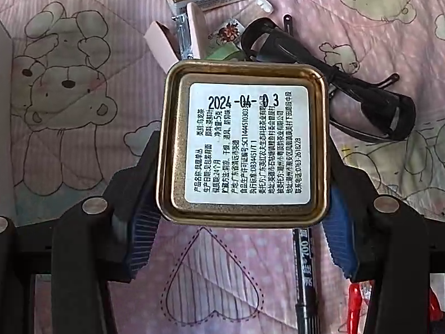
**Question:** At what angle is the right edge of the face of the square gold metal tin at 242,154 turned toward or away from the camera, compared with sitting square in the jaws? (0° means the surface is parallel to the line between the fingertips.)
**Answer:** 1 degree toward the camera

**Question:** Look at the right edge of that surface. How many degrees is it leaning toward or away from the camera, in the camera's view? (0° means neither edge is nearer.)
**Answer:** 0 degrees

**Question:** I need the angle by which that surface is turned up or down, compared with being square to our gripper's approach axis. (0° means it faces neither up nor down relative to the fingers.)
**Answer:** 38 degrees up

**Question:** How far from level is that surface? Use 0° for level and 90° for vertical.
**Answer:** 11 degrees

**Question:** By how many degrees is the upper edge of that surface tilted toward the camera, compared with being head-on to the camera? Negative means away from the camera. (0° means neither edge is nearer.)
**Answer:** -5

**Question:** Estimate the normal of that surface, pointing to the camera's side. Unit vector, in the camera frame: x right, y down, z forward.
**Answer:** x=-0.05, y=-0.06, z=-1.00

